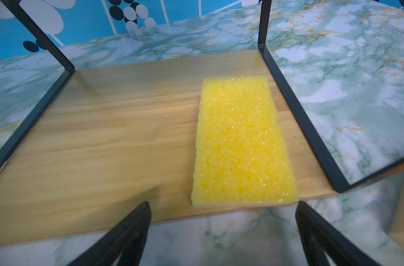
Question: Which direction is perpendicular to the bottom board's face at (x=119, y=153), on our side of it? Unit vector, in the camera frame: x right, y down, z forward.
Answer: (-0.15, -0.56, -0.81)

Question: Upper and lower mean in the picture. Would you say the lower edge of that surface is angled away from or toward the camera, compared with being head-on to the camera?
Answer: Toward.

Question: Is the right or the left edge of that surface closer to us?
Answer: Right.

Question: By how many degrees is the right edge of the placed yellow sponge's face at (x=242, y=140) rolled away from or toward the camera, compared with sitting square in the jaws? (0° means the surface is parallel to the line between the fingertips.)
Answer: Toward by 3 degrees.

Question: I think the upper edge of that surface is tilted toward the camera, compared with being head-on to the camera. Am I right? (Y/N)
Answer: N

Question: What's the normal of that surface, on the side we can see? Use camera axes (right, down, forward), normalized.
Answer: (-0.15, -0.56, -0.81)

